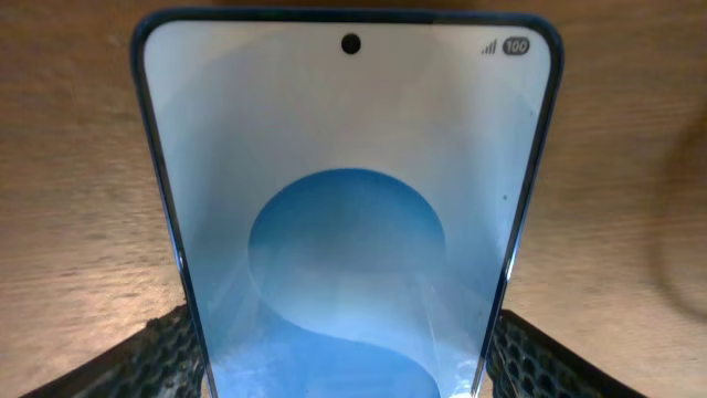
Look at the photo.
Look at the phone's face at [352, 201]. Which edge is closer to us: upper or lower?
the upper edge

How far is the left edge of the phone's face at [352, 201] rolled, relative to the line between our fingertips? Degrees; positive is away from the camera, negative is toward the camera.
-2

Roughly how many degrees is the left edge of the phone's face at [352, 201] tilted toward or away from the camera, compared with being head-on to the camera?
2 degrees toward the camera

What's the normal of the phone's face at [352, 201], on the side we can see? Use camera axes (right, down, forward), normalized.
(0.03, 0.42, -0.91)

